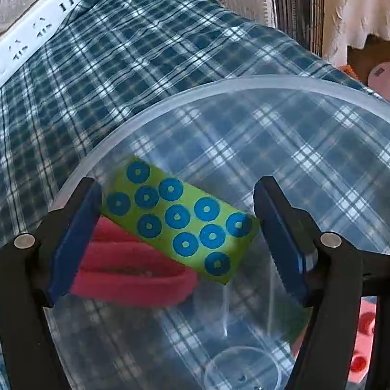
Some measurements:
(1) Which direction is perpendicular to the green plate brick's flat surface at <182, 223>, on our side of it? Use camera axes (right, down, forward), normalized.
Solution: x=0.02, y=-0.28, z=-0.96
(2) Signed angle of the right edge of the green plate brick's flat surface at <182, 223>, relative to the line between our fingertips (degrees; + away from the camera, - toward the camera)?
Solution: -2
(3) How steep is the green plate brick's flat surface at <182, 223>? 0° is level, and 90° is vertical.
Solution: 17°
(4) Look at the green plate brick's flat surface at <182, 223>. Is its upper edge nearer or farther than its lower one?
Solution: farther
